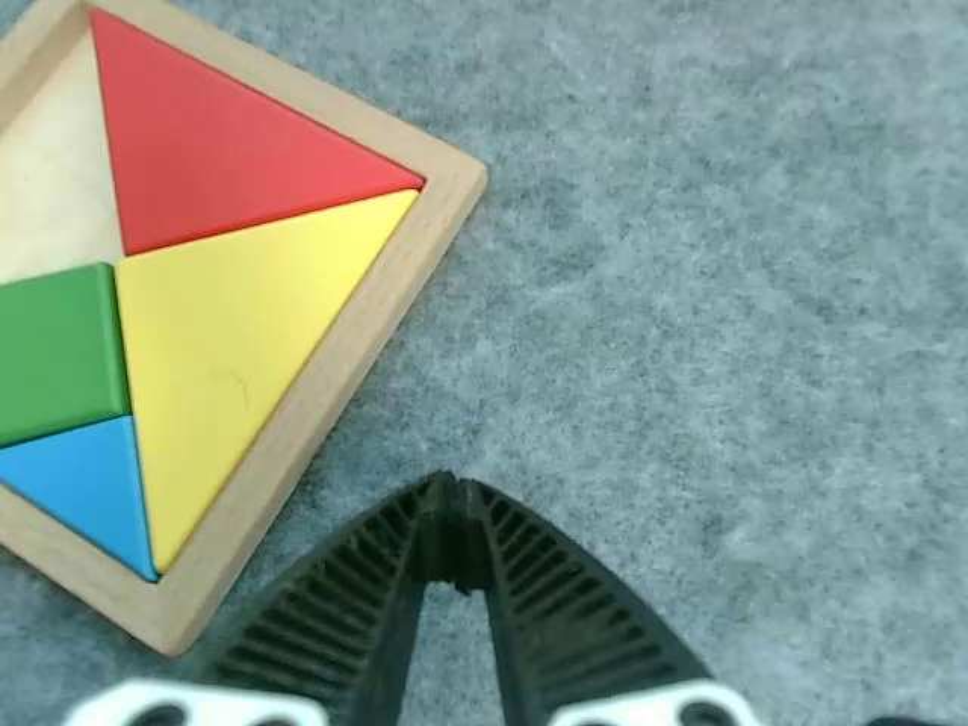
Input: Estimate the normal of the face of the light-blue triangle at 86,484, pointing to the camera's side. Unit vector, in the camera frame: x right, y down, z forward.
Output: [-0.06, -0.24, -0.97]
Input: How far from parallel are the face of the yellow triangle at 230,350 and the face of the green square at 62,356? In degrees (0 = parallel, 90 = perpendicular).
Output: 1°
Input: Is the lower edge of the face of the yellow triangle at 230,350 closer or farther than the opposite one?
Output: Closer
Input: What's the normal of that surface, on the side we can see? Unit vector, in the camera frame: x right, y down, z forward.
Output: [-0.04, -0.26, -0.97]
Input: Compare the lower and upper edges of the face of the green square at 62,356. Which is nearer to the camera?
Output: The lower edge
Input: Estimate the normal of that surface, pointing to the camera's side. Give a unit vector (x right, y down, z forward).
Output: [-0.05, -0.26, -0.97]
